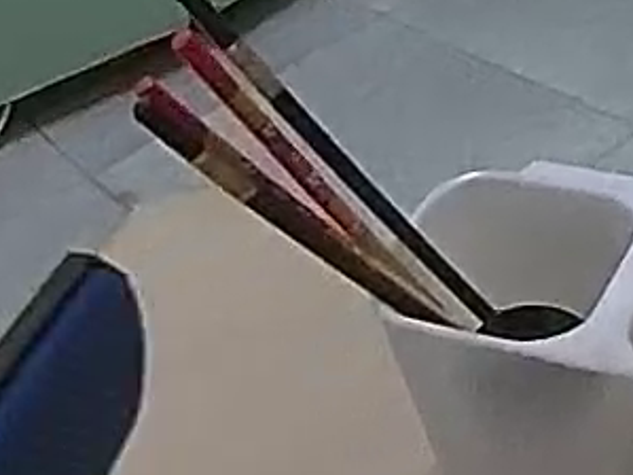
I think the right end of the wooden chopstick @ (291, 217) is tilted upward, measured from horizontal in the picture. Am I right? no
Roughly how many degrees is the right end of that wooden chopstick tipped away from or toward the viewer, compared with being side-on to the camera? 34 degrees away
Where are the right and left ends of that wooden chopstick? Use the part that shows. (450, 334) and (136, 93)
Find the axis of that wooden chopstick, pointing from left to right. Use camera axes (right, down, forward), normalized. x=0.66, y=0.49, z=0.57
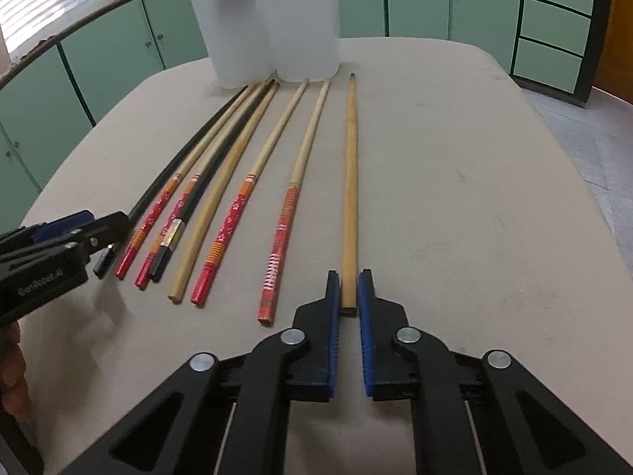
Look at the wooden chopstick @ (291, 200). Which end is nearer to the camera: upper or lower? lower
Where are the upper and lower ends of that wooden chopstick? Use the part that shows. (327, 78) and (262, 325)
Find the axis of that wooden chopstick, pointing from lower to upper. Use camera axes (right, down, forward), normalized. x=0.13, y=-0.80, z=0.58
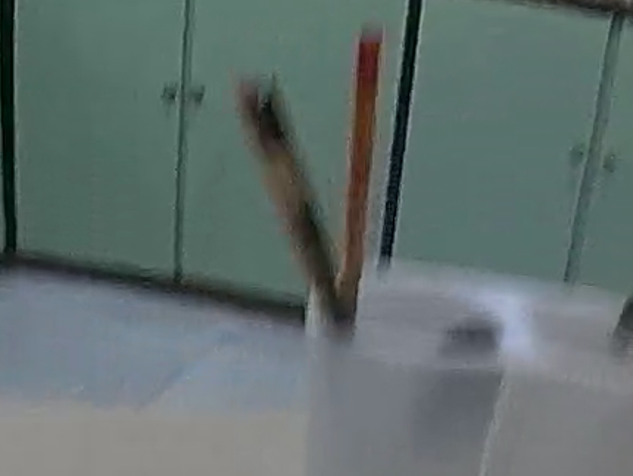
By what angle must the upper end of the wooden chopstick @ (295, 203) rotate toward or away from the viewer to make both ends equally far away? turn it 38 degrees away from the viewer
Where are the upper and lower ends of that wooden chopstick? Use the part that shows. (247, 78) and (341, 329)
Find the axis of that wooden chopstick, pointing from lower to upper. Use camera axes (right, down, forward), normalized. x=-0.25, y=-0.73, z=-0.63
